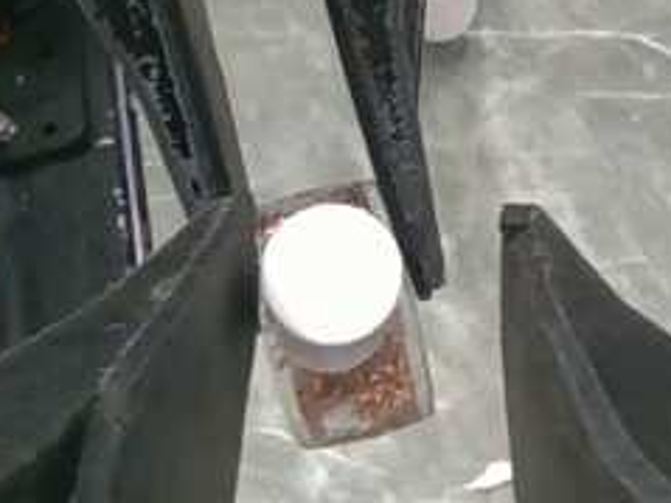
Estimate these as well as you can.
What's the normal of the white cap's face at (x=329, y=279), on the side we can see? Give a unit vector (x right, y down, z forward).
x=-0.05, y=-0.27, z=-0.96
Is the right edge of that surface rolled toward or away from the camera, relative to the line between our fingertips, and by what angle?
away by 1 degree
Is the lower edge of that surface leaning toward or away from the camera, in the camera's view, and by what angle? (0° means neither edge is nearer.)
toward by 14 degrees
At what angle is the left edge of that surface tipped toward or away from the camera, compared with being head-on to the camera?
away by 3 degrees
